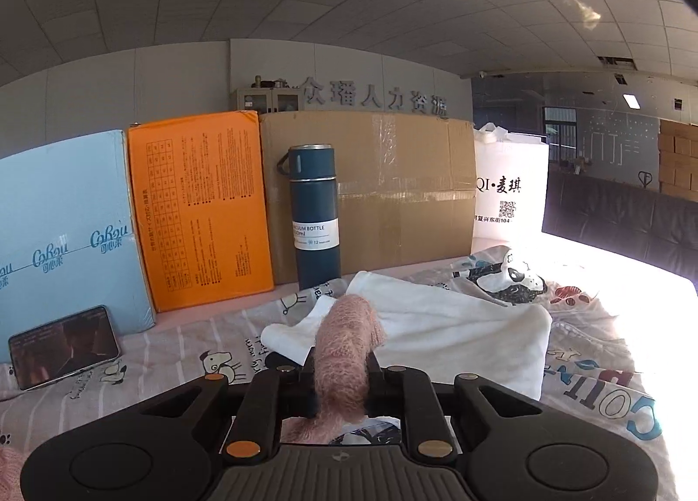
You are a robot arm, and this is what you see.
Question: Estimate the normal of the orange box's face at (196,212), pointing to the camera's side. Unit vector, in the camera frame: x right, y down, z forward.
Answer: (0.42, 0.22, -0.88)

